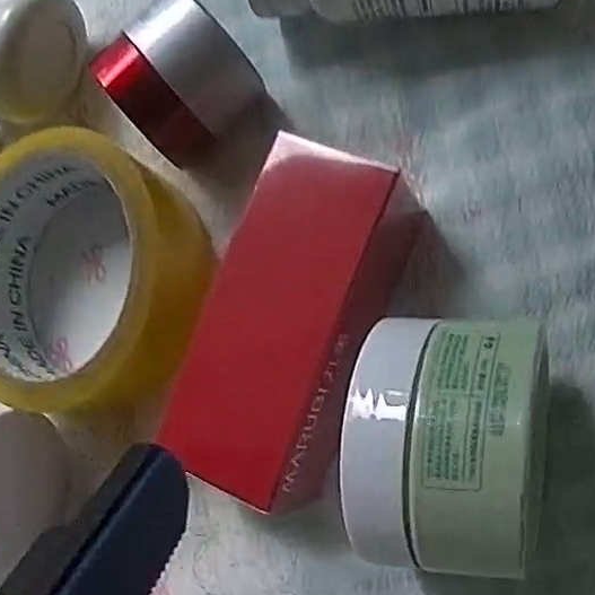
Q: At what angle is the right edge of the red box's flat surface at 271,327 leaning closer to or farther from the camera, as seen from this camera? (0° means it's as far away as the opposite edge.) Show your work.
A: Normal (right, down, forward): (-0.32, -0.15, -0.93)
Result: 21° closer
